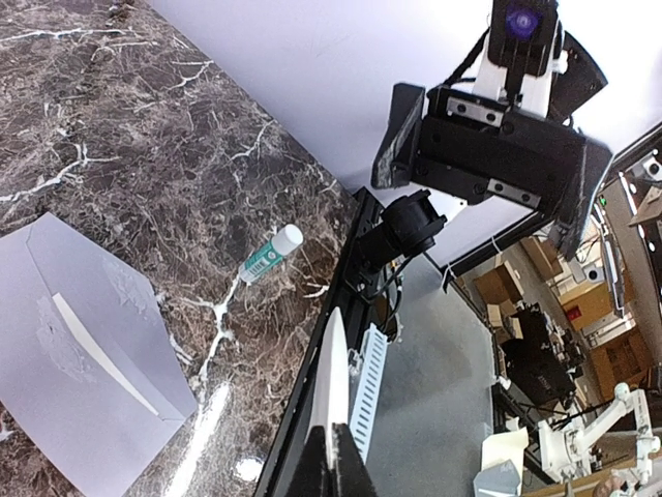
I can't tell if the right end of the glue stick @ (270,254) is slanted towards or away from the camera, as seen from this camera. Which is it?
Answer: Towards.
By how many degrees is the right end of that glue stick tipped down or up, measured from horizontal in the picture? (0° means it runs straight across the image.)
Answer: 40 deg up.
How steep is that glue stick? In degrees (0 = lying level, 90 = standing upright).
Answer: 90 deg.
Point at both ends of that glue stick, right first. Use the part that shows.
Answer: (300,230) and (241,279)
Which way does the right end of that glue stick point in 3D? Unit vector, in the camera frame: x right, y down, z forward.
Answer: (0.69, -0.50, -0.53)
